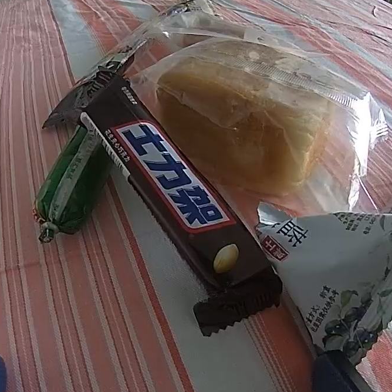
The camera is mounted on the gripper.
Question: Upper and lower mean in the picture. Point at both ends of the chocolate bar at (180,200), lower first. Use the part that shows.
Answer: (262,314) and (95,89)

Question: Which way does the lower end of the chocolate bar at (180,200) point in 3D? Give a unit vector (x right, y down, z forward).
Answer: x=0.59, y=0.78, z=-0.22

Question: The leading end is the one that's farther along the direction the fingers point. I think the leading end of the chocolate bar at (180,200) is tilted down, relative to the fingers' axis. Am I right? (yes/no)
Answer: no

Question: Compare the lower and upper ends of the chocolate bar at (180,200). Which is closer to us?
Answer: the lower end

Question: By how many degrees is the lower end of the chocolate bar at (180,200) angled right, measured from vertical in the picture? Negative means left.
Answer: 37

